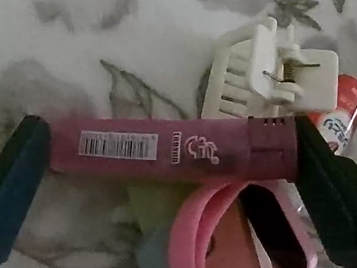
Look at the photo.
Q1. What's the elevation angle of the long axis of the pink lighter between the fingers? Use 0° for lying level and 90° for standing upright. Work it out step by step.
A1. Ends: right (296, 148); left (47, 145)
Axis, left to right (right, down, forward): (0.99, 0.00, -0.16)
Up: (0.32, -0.12, -0.94)
Result: 28 degrees

